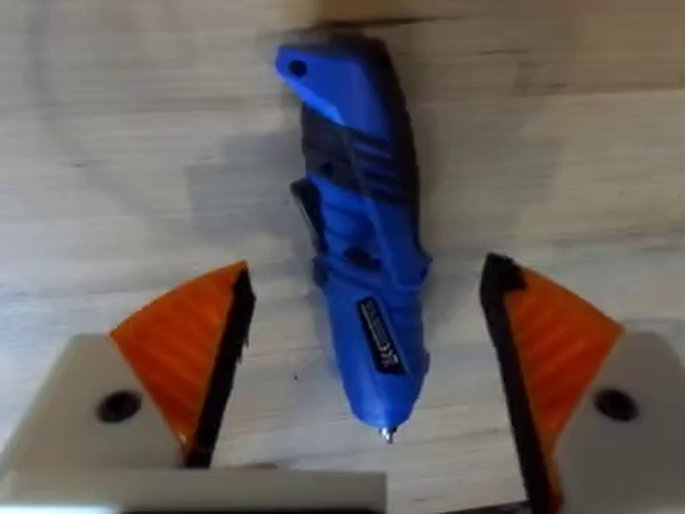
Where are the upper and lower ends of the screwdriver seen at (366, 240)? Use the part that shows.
(337, 34) and (395, 441)
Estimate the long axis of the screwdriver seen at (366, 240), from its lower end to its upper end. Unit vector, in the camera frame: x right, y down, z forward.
(-0.15, -0.89, -0.43)
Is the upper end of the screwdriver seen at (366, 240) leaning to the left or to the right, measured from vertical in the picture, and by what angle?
To the left by 8°
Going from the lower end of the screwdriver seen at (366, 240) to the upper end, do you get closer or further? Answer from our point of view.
Closer
